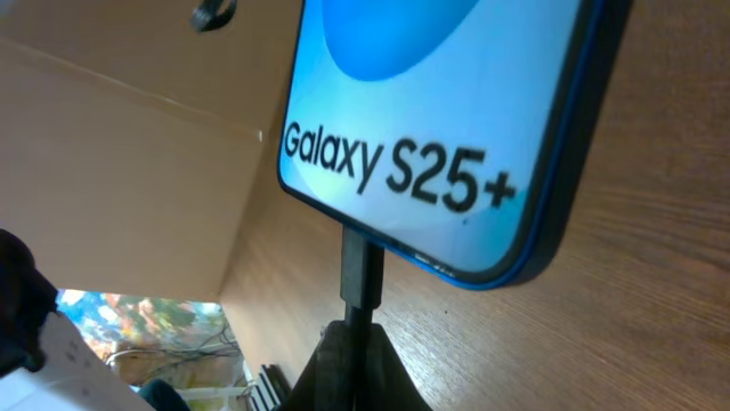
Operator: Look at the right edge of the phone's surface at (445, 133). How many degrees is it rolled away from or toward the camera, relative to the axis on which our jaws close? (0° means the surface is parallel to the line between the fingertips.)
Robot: 50 degrees toward
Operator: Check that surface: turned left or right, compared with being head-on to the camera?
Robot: Left
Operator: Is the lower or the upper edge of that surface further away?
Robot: Upper
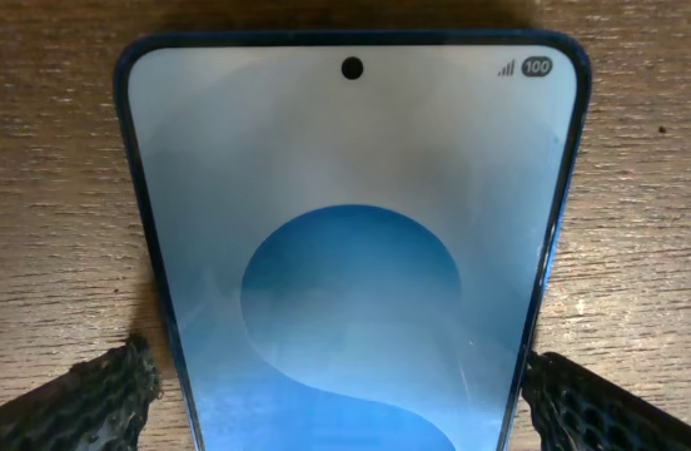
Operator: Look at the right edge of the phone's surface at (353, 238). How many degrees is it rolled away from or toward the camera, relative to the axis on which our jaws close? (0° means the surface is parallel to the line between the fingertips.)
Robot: 1 degree away
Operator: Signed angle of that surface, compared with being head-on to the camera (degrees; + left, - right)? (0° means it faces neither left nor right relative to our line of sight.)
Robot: -2
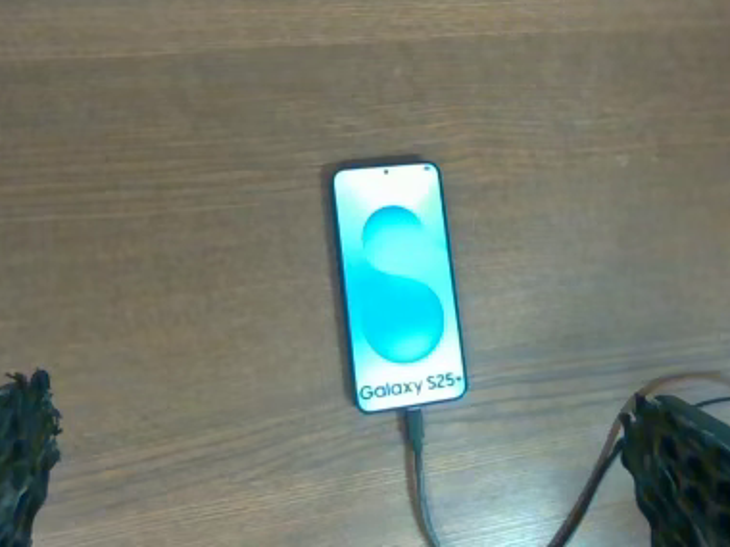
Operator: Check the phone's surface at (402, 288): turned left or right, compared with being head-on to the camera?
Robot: Right
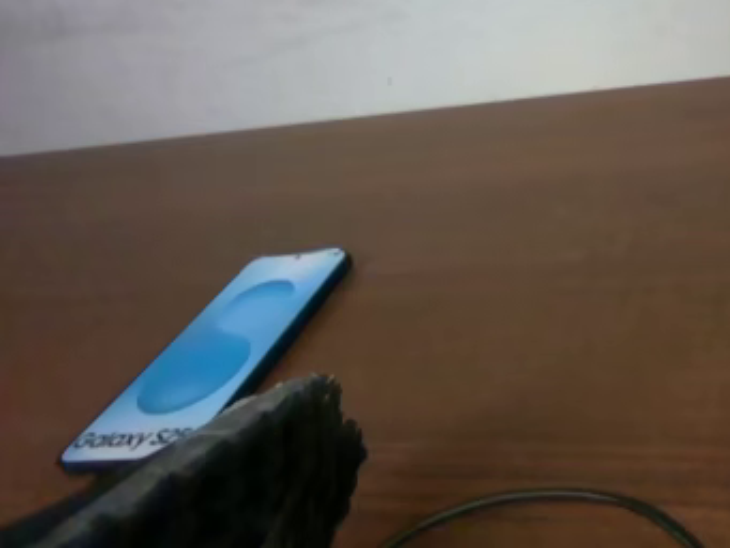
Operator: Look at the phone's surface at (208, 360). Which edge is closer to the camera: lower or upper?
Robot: Lower
